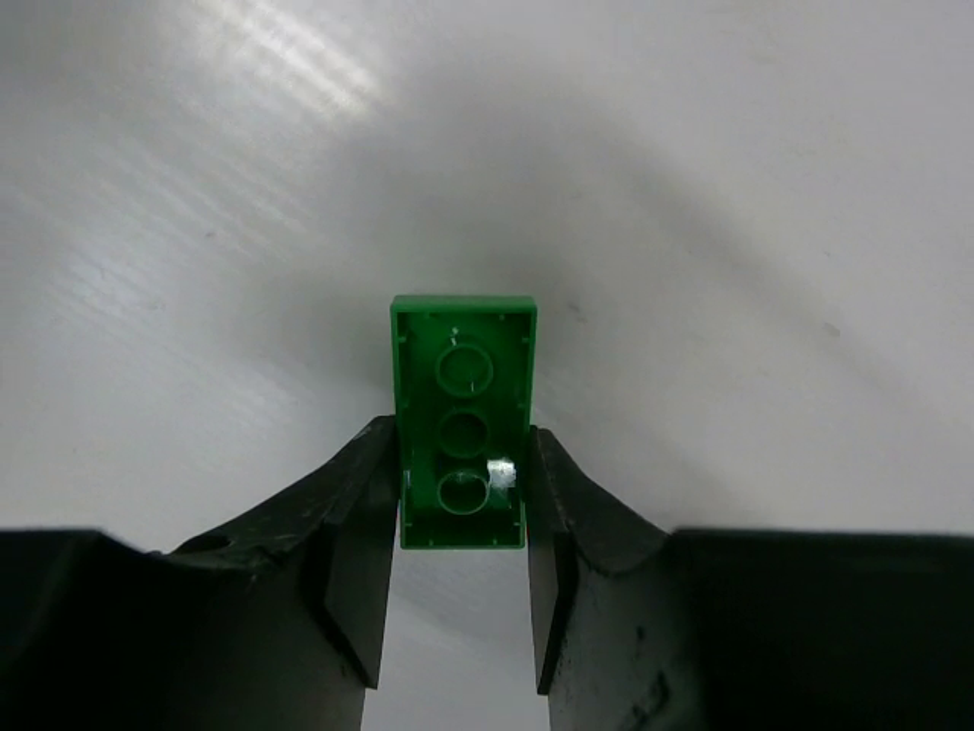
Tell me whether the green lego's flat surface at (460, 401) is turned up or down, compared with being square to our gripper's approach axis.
up
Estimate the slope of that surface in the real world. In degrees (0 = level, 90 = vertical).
4 deg
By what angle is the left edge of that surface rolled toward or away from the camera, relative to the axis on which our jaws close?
toward by 4 deg
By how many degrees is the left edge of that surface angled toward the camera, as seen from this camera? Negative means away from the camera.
1
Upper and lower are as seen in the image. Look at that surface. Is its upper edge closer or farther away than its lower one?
closer
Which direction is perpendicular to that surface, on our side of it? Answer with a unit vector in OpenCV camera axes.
x=0.06, y=0.29, z=-0.95
